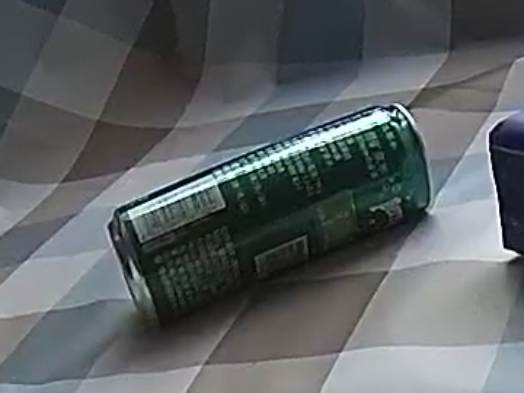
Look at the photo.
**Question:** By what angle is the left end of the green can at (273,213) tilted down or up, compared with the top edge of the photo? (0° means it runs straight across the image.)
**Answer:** 24 degrees down

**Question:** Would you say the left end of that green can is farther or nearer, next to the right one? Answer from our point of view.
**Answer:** nearer

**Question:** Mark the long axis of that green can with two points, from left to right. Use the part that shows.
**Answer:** (126,282) and (423,150)

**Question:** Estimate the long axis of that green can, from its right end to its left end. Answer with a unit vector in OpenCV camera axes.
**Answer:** x=-0.91, y=0.38, z=-0.15

